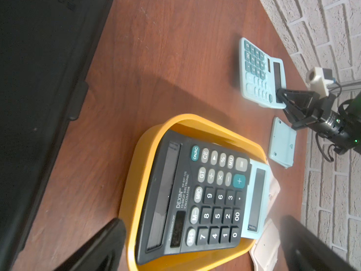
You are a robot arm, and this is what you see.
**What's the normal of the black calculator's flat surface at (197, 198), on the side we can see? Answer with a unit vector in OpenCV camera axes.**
(0.45, 0.02, -0.89)

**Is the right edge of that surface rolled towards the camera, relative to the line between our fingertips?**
no

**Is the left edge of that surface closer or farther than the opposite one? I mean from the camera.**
closer

